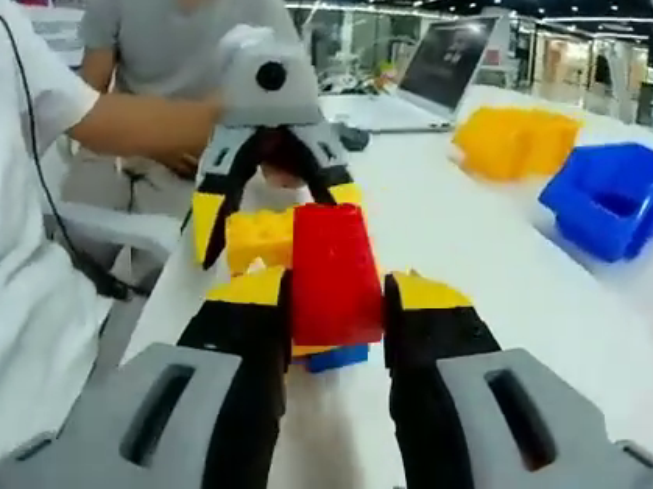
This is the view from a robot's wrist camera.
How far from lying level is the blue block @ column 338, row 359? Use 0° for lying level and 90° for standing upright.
3°

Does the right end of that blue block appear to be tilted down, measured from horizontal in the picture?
No

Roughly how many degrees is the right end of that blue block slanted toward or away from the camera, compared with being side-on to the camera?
9° away

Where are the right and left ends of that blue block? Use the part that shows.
column 369, row 350 and column 306, row 366

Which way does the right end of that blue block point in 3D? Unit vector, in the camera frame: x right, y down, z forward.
(0.96, -0.19, 0.21)

